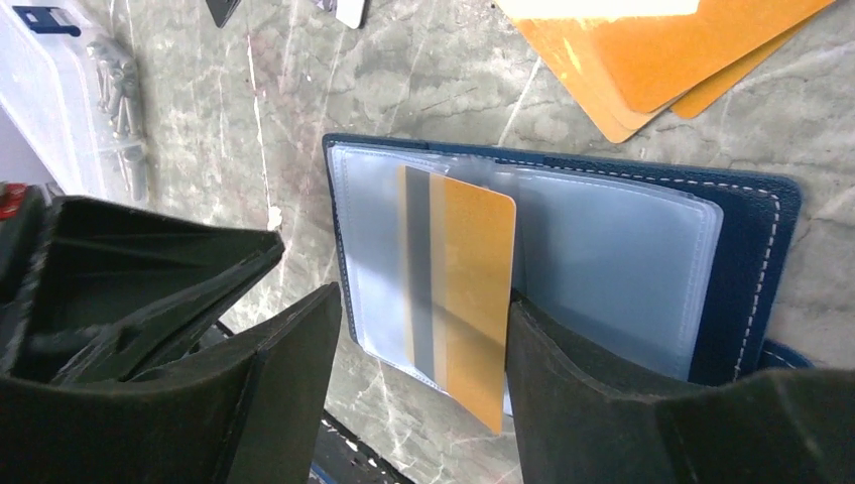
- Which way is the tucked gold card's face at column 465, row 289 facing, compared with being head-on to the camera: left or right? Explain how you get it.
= Normal (right, down, forward): (-0.74, 0.30, -0.60)
Result: left
